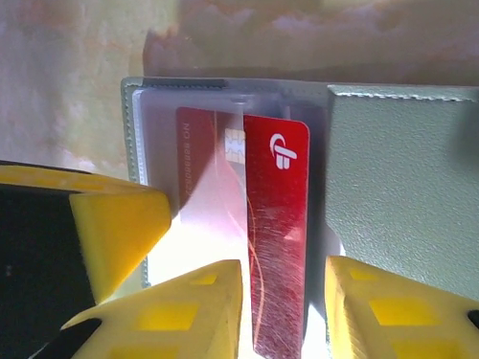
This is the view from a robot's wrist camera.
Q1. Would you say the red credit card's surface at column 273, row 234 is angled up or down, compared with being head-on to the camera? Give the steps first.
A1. Normal (right, down, forward): [-0.62, 0.28, -0.73]
Result: Down

